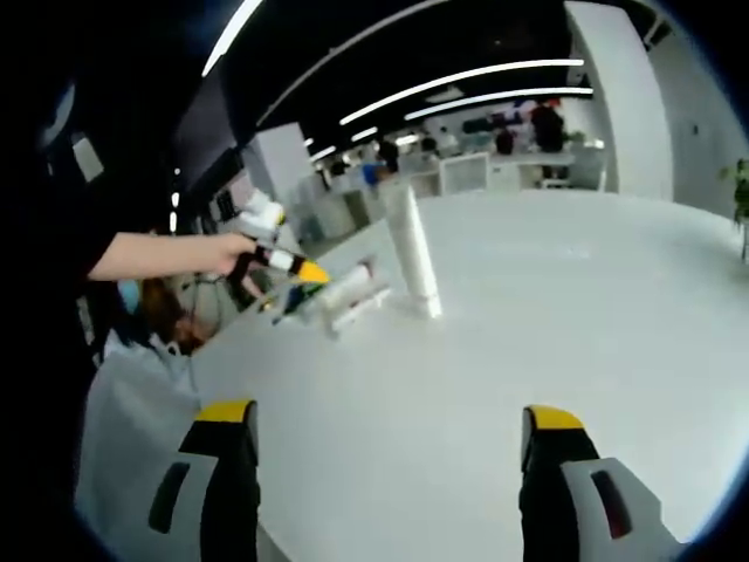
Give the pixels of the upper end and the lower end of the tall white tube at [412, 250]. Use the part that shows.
[392, 184] and [431, 318]

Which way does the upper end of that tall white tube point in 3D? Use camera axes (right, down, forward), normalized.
[-0.32, -0.87, -0.38]

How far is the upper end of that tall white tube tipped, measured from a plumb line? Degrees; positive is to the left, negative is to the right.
0

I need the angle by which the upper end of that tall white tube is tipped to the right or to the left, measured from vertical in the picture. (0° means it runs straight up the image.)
left by 16 degrees

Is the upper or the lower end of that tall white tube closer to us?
upper

